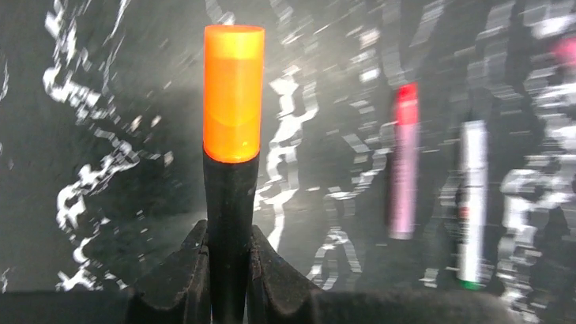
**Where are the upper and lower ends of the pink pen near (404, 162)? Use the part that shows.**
(408, 83) and (401, 239)

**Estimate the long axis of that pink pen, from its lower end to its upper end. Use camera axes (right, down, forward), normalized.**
(-0.04, -0.99, -0.16)

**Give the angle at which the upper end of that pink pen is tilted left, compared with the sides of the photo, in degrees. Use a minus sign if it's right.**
-3

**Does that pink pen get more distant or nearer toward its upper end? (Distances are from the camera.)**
Nearer

